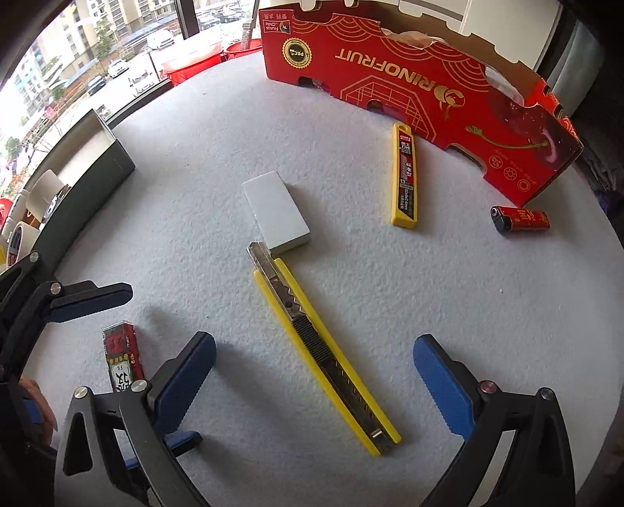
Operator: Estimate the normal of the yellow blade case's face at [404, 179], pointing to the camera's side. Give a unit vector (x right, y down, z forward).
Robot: (0.01, -0.39, -0.92)
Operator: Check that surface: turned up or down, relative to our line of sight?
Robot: up
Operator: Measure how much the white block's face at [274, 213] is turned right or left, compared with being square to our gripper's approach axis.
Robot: 1 deg left
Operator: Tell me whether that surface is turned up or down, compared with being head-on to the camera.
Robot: up
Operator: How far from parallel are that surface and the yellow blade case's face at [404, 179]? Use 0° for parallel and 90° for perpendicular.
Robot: 2 deg
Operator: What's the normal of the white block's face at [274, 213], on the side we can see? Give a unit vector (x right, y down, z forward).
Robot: (-0.02, -0.41, -0.91)
